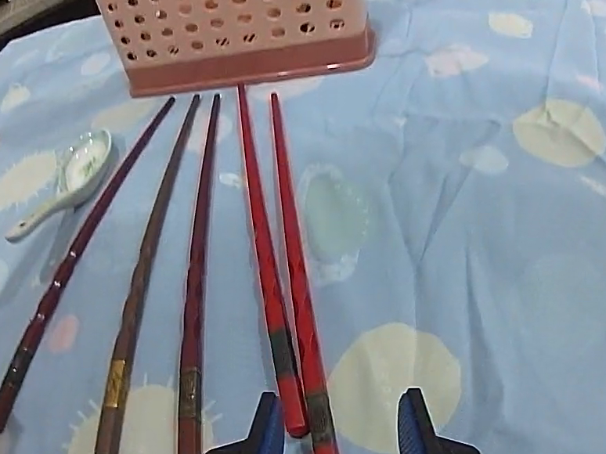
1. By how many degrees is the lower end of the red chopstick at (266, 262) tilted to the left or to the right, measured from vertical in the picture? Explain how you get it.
Ends: lower (299, 437); upper (240, 85)
Result: right by 9 degrees
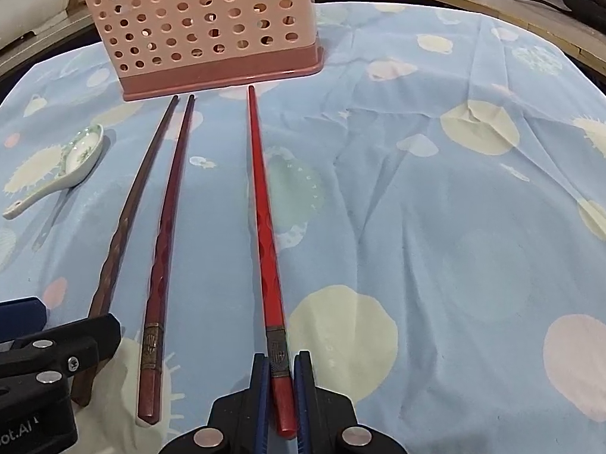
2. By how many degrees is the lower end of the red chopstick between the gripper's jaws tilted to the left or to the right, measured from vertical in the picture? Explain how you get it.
Ends: lower (288, 438); upper (250, 85)
Result: right by 6 degrees
